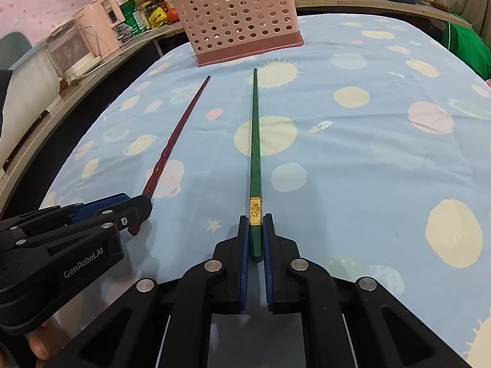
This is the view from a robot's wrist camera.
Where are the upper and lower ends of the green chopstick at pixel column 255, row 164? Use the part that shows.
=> column 255, row 68 and column 256, row 261
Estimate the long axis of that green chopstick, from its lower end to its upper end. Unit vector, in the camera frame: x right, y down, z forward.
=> [0.03, -0.78, 0.62]
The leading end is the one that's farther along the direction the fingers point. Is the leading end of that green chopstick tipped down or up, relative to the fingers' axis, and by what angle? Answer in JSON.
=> {"direction": "up", "degrees": 33}
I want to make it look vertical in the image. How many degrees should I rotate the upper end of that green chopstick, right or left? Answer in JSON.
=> {"turn": "none", "degrees": 0}
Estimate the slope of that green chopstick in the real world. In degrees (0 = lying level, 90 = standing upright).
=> 2°
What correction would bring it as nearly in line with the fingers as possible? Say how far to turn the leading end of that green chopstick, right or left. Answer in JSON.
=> {"turn": "right", "degrees": 1}
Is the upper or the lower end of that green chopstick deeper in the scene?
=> the upper end
